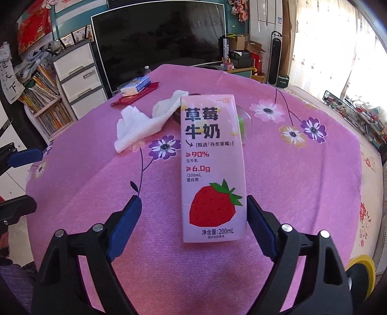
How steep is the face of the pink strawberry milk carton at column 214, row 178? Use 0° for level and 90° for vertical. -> 25 deg
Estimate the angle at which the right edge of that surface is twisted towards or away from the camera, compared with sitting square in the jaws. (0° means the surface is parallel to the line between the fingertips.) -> 6 deg towards
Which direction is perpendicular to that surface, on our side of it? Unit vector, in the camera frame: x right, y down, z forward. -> [-0.09, -0.24, -0.97]
